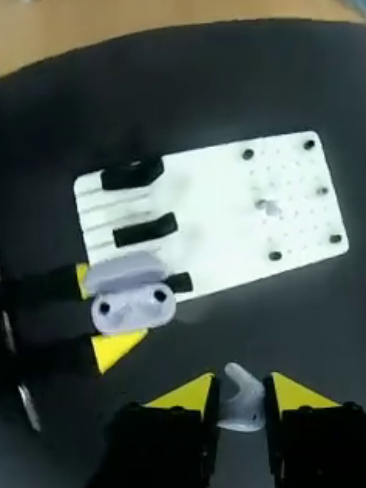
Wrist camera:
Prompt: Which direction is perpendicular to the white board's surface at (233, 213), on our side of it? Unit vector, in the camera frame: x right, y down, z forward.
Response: x=0.04, y=-0.07, z=-1.00

